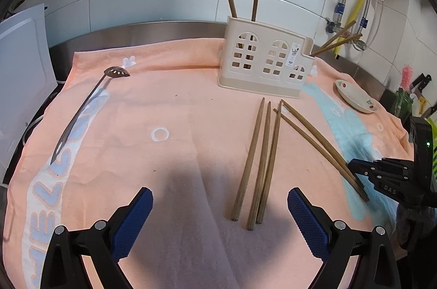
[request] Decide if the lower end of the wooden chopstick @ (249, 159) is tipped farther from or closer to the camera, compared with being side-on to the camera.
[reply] closer
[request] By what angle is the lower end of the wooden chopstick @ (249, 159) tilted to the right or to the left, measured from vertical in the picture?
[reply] left by 14°
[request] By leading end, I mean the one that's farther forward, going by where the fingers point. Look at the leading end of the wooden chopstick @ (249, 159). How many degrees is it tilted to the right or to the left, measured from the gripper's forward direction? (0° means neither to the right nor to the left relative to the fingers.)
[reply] right by 20°
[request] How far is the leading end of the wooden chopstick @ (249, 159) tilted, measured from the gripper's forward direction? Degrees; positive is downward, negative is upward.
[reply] -30
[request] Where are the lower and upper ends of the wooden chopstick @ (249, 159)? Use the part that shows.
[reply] (233, 220) and (263, 97)
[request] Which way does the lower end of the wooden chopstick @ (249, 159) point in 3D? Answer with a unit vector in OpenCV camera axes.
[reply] x=-0.30, y=0.69, z=-0.66
